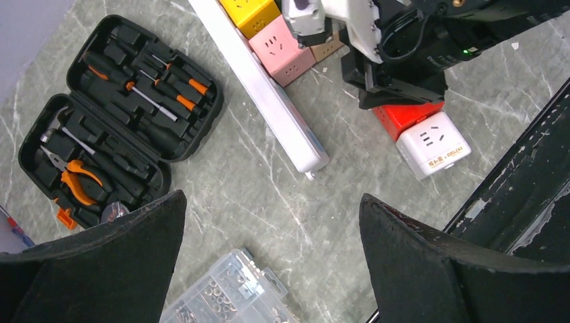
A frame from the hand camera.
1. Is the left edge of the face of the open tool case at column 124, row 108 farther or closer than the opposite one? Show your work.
Normal (right, down, forward): (-0.19, -0.09, -0.98)
Result: Farther.
